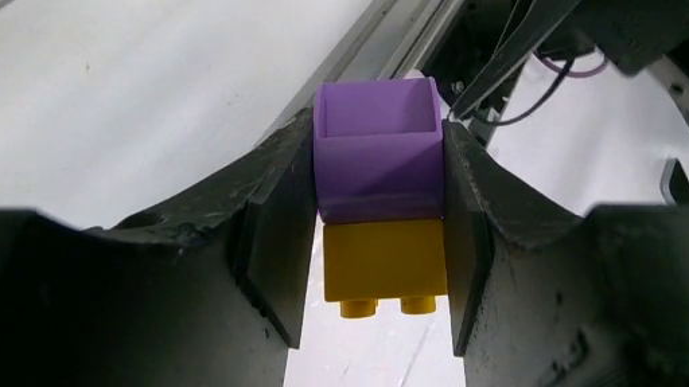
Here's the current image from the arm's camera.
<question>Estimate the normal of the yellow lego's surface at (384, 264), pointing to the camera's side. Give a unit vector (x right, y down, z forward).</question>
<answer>x=-0.13, y=0.07, z=-0.99</answer>
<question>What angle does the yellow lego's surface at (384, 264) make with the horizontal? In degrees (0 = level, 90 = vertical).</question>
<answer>44°</answer>
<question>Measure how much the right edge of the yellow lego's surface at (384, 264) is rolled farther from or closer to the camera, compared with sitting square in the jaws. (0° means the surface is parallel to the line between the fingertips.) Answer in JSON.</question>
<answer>{"direction": "closer", "degrees": 1}</answer>
